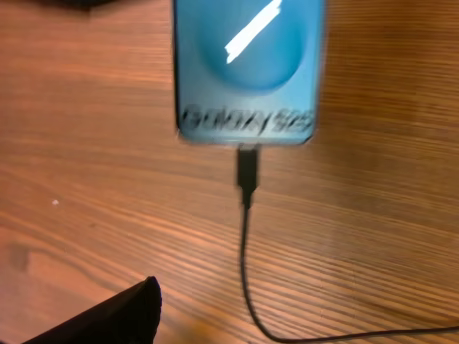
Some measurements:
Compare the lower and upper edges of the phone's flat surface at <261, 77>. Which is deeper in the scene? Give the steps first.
Normal (right, down, forward): x=-0.27, y=0.44, z=-0.86
Result: The lower edge
